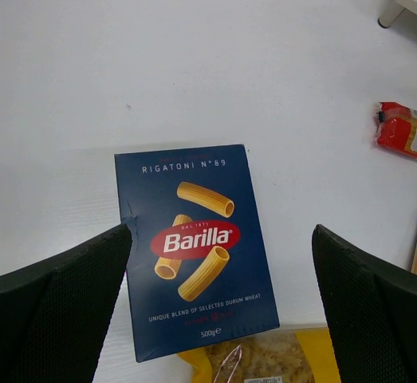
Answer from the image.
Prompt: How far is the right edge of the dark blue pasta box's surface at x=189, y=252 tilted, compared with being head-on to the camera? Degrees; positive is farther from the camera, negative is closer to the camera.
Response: 7

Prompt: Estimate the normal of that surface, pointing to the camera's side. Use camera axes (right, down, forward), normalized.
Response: x=0.18, y=-0.26, z=-0.95

